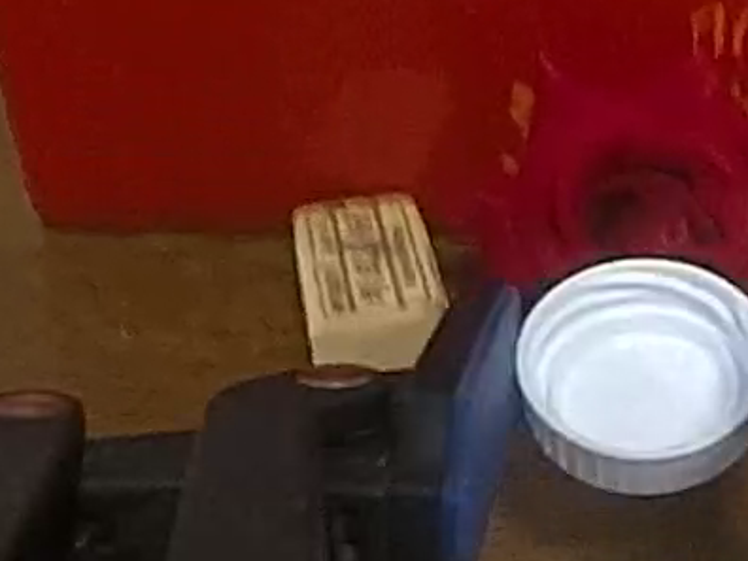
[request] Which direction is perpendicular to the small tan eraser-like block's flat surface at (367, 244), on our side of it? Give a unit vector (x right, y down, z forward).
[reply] x=-0.10, y=-0.74, z=-0.66
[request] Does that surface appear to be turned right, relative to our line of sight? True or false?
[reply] false
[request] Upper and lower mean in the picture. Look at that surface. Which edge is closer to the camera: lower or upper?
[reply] the lower edge
